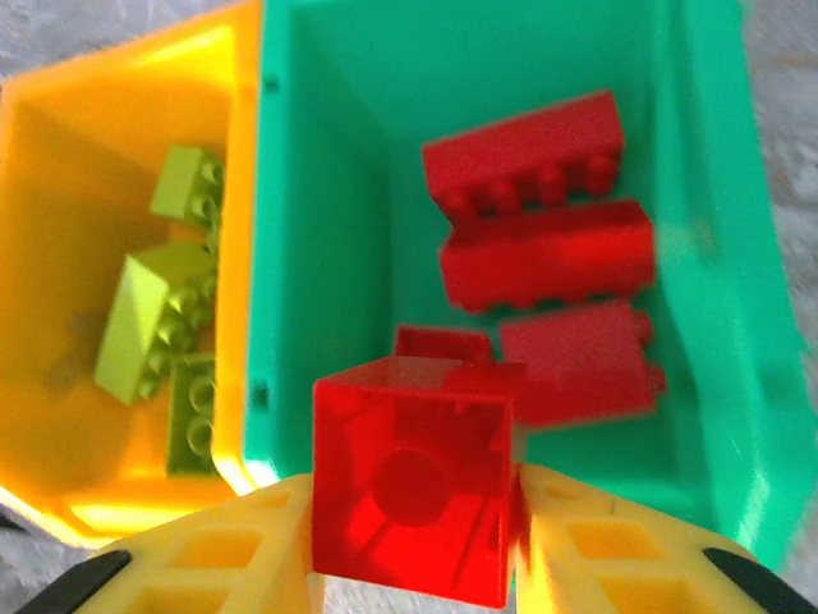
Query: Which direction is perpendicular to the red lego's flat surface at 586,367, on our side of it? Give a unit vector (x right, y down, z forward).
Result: (-0.33, -0.15, -0.93)
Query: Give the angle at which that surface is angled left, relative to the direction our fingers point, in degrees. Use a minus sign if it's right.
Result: 22
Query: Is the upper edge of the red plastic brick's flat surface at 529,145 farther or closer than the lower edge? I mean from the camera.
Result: Farther
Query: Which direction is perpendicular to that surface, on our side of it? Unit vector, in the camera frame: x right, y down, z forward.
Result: (-0.32, -0.15, -0.93)
